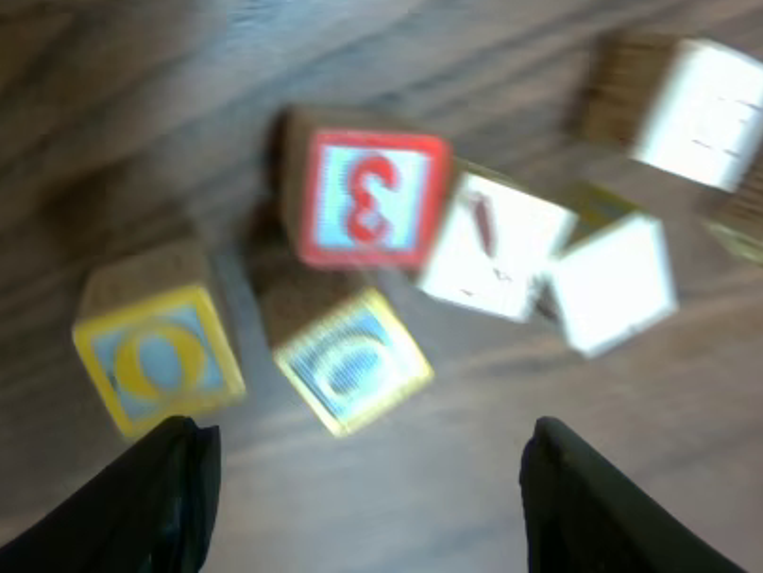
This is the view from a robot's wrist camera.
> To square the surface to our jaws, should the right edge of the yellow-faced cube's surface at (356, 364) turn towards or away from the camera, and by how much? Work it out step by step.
Normal (right, down, forward): x=0.32, y=0.44, z=-0.84
Line between the fingertips: x=1.00, y=0.01, z=0.05
Result: Turn it 16 deg towards the camera.
